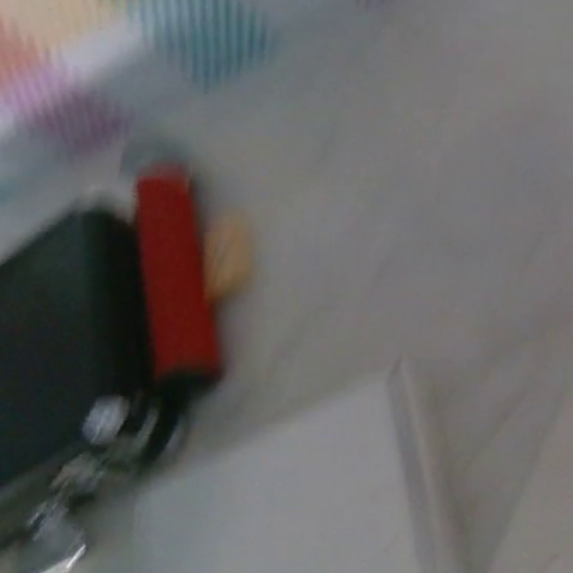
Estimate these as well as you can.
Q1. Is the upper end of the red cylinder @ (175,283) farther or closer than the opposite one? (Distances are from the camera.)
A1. Farther

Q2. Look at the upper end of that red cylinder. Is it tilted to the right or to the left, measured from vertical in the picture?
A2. Left

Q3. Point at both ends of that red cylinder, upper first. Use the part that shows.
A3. (158,165) and (190,395)

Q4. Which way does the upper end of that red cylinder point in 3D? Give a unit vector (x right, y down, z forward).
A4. (-0.15, -0.77, 0.62)

